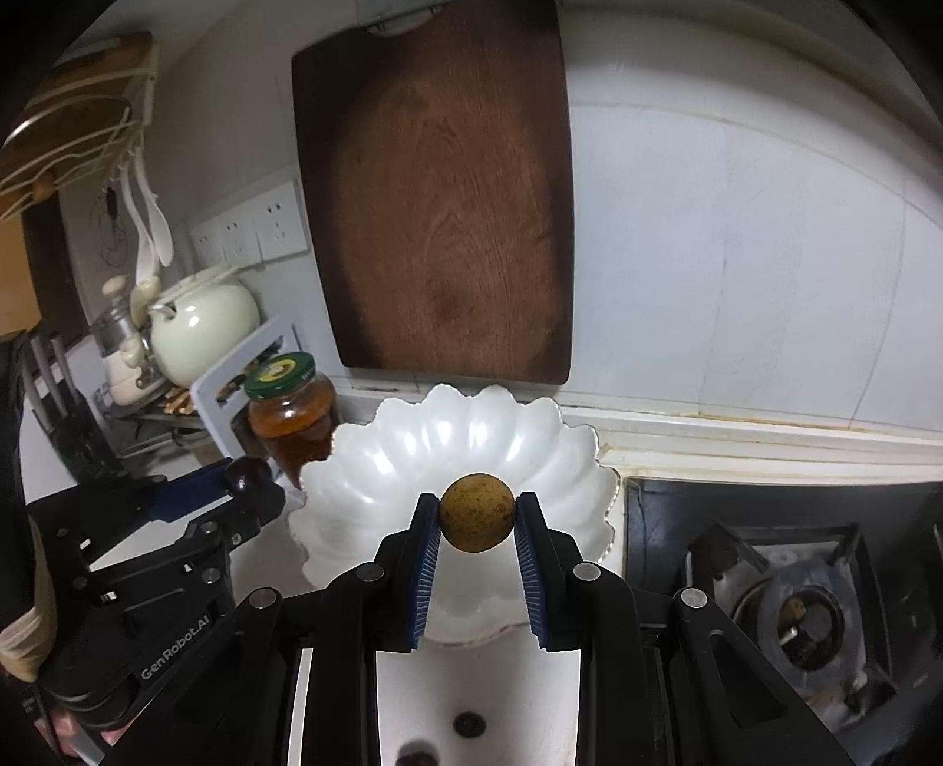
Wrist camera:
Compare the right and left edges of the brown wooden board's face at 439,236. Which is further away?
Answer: the left edge
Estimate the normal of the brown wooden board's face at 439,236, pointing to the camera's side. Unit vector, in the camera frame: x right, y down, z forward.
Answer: (-0.30, 0.52, -0.80)
